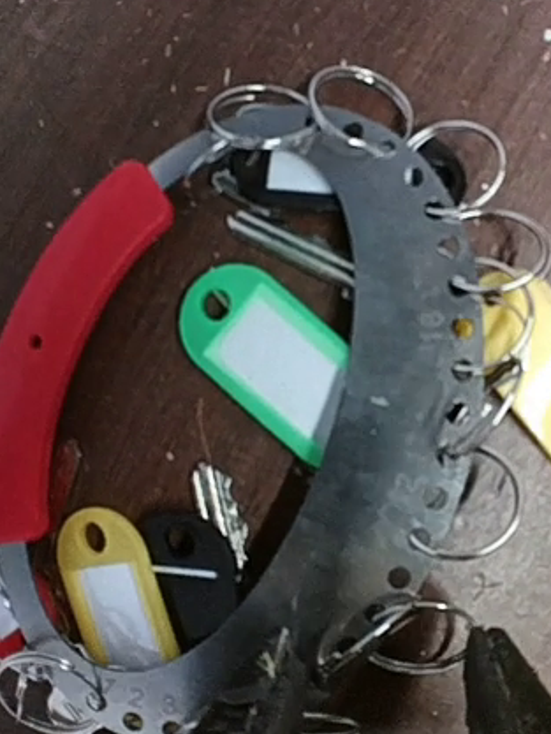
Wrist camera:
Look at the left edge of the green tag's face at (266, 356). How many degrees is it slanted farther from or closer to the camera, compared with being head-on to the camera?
7 degrees farther from the camera.

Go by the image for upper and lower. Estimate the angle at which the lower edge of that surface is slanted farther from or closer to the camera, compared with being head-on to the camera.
5 degrees closer to the camera.

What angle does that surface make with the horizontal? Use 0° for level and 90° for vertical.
4 degrees.

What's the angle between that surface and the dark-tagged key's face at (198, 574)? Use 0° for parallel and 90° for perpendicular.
4 degrees.

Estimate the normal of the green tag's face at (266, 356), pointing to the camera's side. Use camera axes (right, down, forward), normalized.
(-0.11, -0.07, -0.99)

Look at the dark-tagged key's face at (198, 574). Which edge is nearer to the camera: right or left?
The right edge.

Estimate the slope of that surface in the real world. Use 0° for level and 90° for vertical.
5 degrees.

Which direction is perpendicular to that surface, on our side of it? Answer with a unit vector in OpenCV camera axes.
(-0.13, -0.13, -0.98)

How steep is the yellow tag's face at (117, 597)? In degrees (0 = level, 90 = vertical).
1 degree.

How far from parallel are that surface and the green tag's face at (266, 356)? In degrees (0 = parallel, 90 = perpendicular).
4 degrees.

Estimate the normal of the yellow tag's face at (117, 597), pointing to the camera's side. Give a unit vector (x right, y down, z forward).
(-0.05, -0.09, -0.99)

